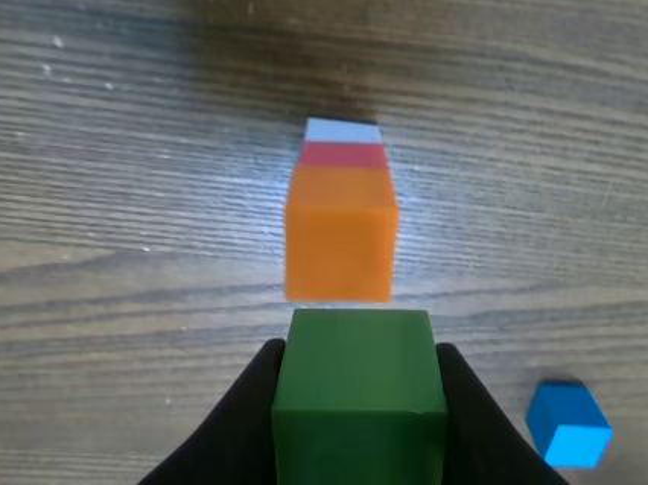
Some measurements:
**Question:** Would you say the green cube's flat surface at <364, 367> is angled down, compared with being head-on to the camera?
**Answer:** no

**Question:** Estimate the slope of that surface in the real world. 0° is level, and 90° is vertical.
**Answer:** 84°

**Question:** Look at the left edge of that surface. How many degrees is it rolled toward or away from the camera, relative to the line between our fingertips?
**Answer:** 0°

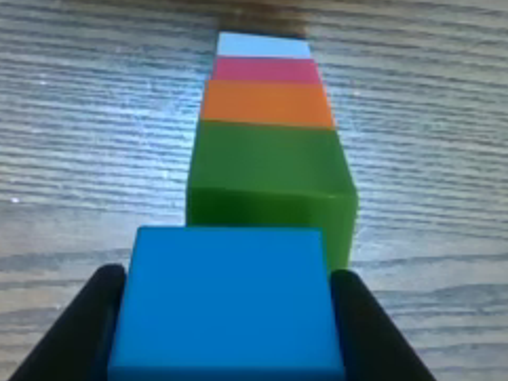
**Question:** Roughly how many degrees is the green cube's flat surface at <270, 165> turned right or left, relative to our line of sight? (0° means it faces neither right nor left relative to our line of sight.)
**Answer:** 6° right

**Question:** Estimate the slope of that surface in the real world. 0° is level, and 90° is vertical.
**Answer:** 85°

